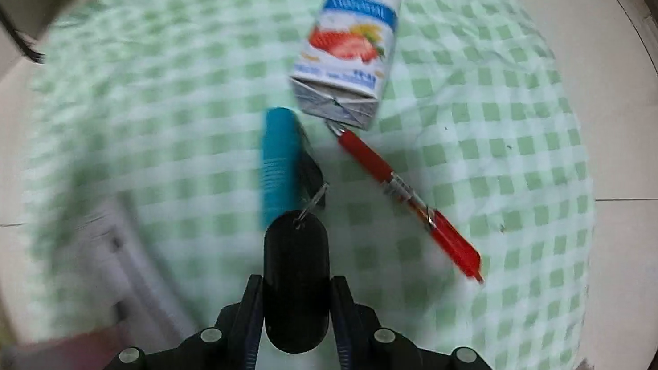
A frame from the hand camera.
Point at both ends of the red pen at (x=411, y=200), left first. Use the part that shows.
(x=329, y=126) and (x=486, y=280)
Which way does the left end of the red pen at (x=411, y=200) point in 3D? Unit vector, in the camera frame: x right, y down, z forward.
x=-0.74, y=-0.66, z=0.09
